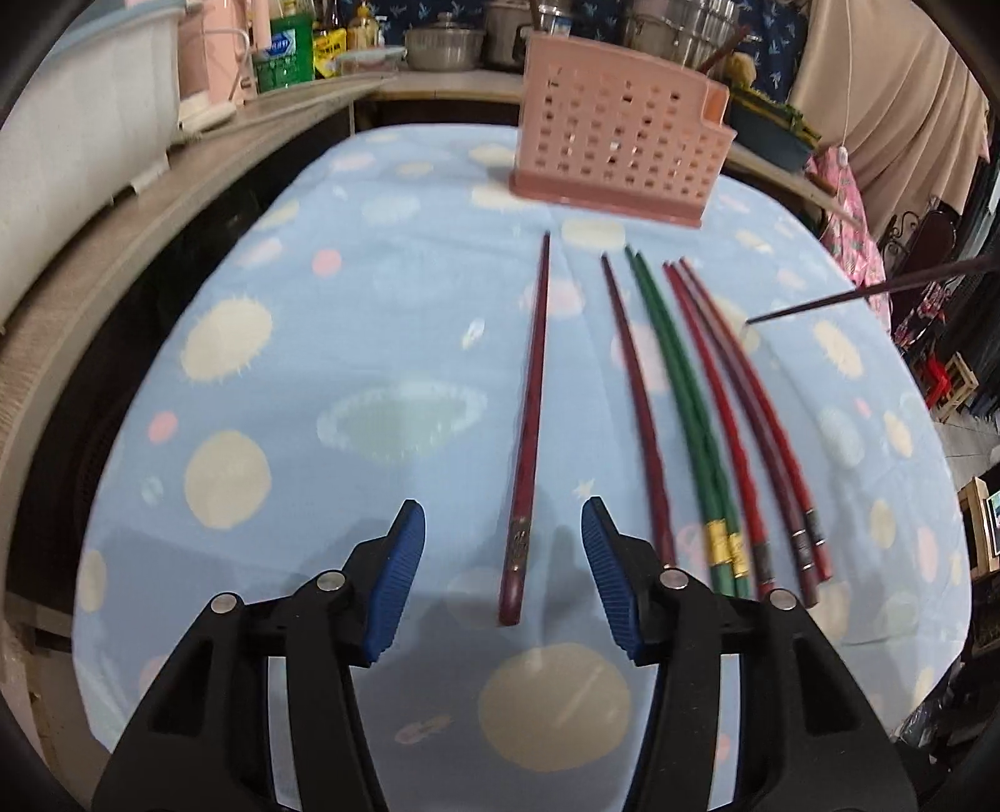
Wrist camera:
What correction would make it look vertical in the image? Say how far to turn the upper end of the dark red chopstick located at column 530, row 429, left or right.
Turn it 6 deg left
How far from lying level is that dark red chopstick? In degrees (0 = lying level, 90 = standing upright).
1 deg
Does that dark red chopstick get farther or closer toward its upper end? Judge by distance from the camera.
Farther
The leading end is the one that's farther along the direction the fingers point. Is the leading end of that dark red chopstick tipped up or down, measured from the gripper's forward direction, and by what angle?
41 deg up
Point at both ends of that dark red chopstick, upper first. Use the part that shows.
column 546, row 231 and column 507, row 625
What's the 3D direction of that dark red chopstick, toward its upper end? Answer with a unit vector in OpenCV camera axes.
[0.12, -0.83, 0.55]
